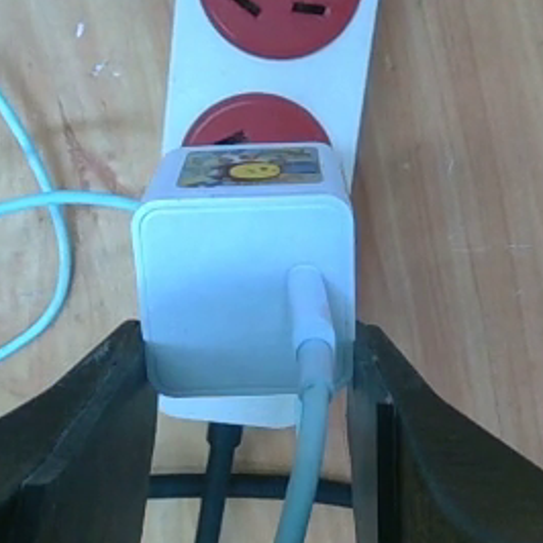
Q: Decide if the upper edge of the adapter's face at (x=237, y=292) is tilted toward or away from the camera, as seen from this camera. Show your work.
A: Normal (right, down, forward): x=-0.01, y=0.37, z=-0.93
Result: Toward the camera.
